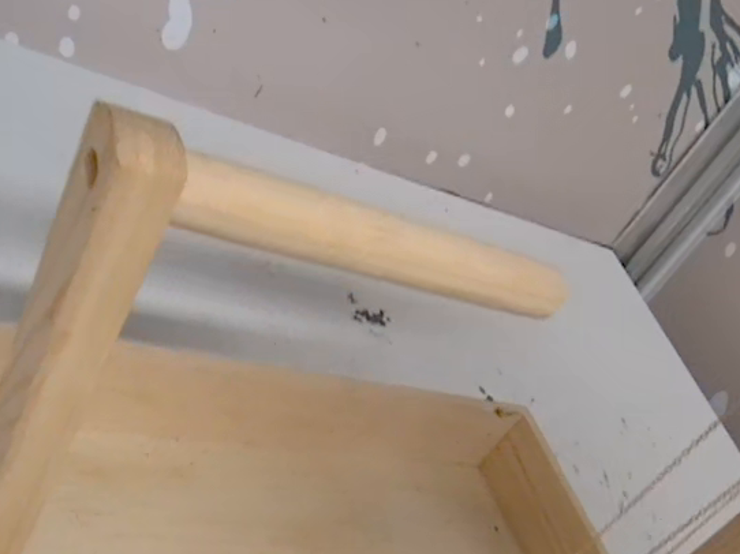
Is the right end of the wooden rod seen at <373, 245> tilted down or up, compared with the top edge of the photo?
Down

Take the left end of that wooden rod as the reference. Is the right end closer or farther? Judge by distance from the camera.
Farther

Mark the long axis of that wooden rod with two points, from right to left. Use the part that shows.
<564, 303> and <177, 185>

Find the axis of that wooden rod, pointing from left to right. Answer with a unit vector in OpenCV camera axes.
x=0.74, y=0.18, z=0.64

